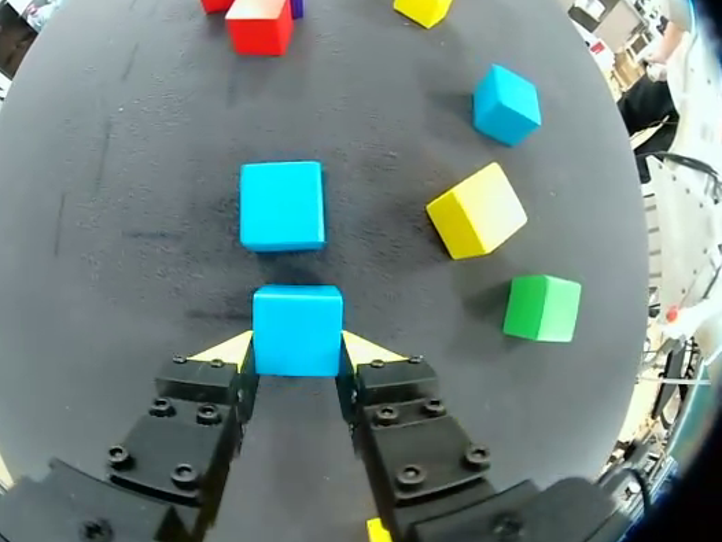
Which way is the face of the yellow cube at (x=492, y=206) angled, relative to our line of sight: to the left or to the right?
right
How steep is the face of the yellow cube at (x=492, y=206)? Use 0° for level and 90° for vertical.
1°
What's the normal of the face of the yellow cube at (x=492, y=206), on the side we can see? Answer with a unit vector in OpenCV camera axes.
(0.16, -0.03, -0.99)
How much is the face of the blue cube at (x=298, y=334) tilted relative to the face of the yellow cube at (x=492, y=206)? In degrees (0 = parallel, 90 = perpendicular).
4°
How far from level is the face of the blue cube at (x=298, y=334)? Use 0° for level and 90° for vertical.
3°
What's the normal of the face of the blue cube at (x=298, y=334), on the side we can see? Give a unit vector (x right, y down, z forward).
(0.19, 0.03, -0.98)
